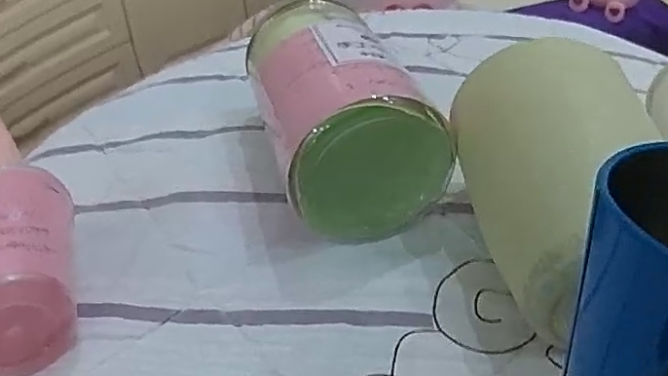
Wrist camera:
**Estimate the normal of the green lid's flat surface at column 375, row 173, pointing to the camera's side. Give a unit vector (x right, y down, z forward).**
[0.21, 0.52, -0.83]

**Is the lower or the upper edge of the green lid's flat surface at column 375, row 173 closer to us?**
Upper

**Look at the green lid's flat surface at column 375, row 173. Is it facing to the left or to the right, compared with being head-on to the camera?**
Right

